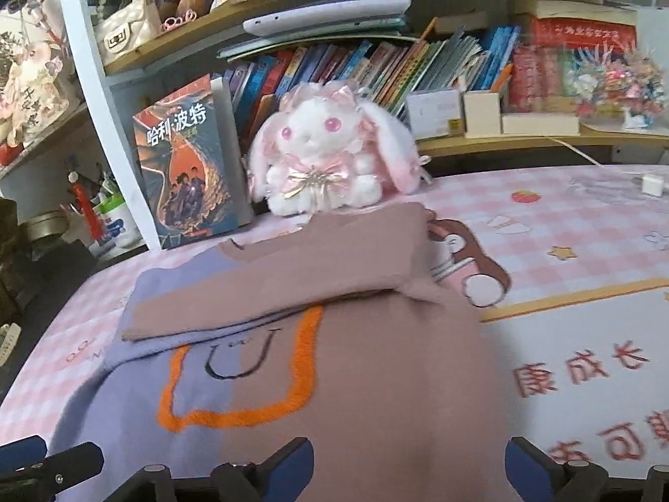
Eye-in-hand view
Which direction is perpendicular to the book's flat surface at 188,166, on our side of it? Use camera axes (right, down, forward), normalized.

[-0.34, 0.28, -0.90]

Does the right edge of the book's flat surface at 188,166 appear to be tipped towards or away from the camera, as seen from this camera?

towards

